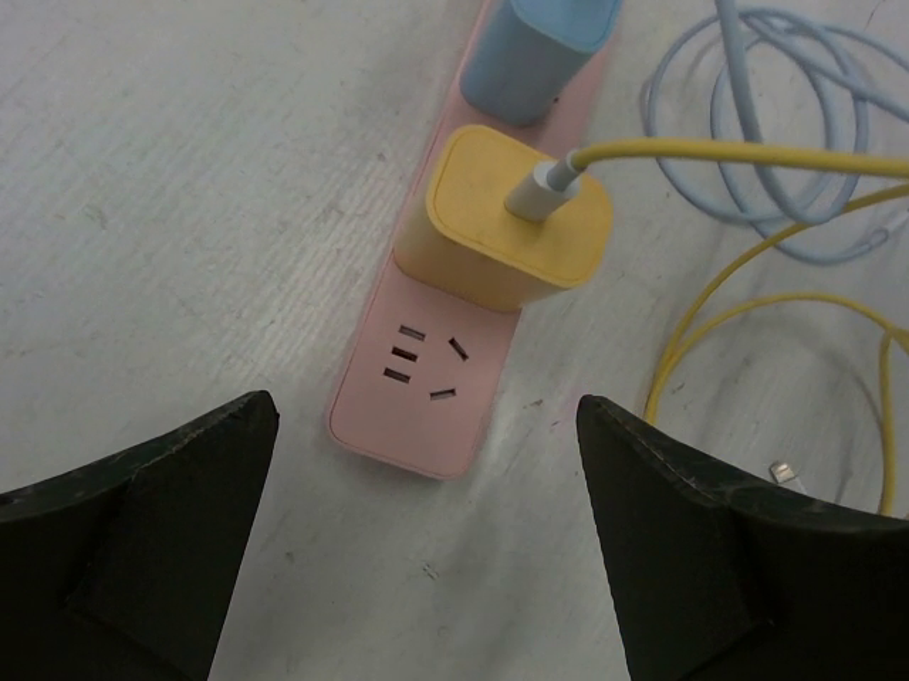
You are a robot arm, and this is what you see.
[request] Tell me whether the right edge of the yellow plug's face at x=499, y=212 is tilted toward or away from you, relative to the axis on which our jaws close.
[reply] away from me
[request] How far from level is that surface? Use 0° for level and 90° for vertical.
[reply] 2 deg
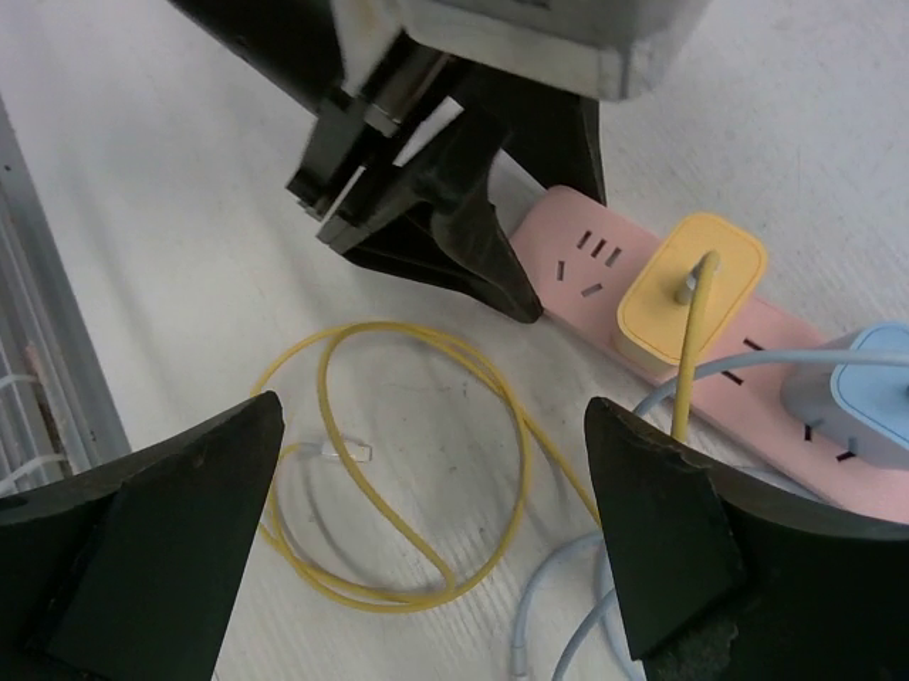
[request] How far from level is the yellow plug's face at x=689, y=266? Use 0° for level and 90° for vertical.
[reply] 3 deg
